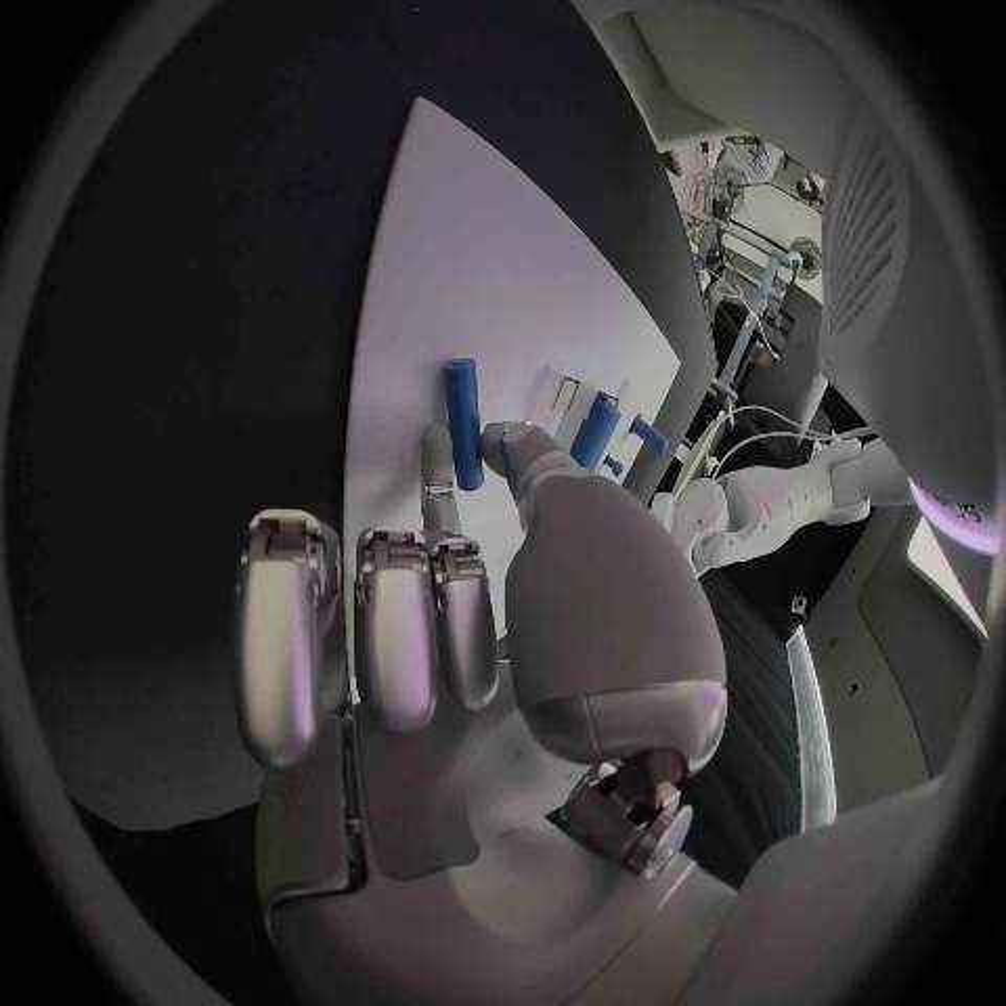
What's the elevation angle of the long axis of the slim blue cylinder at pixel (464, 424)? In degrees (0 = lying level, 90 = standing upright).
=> 11 degrees
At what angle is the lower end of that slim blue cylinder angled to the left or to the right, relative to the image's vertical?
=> 6 degrees right
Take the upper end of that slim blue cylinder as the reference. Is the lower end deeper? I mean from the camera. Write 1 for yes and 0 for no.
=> 1
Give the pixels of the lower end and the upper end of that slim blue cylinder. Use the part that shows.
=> (472, 490) and (457, 358)
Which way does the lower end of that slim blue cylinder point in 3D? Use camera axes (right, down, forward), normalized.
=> (0.06, 0.81, 0.59)
